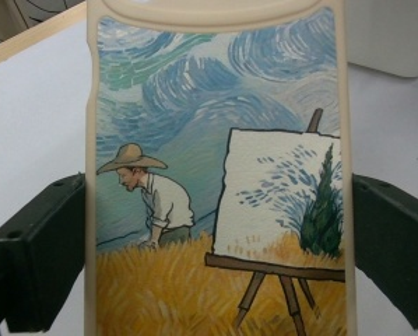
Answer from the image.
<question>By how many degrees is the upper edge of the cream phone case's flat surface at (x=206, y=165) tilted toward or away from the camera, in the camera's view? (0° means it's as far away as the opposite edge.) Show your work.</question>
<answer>Normal (right, down, forward): [0.03, -0.09, -1.00]
Result: 5° away from the camera</answer>
